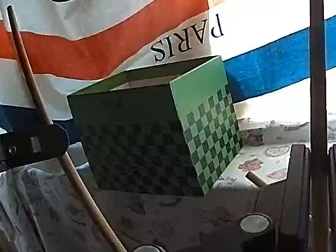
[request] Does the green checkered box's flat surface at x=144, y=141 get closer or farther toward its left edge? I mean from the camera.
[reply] farther
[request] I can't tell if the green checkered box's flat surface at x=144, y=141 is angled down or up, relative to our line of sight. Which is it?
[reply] down
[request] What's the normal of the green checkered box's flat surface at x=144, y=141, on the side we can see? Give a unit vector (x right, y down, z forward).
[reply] (-0.52, 0.39, -0.76)
